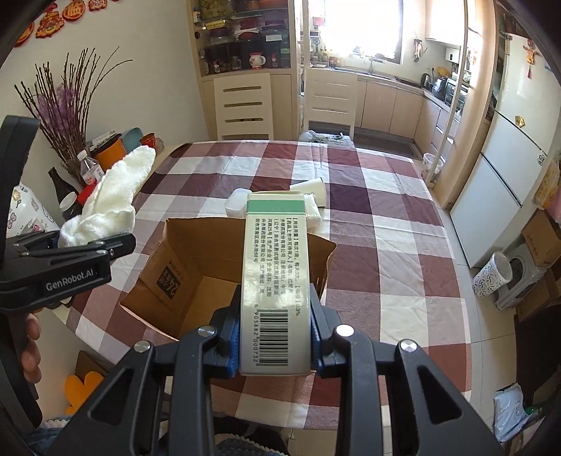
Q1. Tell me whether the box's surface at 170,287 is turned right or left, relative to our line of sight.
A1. right

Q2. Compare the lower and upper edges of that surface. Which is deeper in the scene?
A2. the lower edge

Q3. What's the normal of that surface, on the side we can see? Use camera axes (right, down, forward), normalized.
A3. x=0.94, y=0.17, z=-0.31

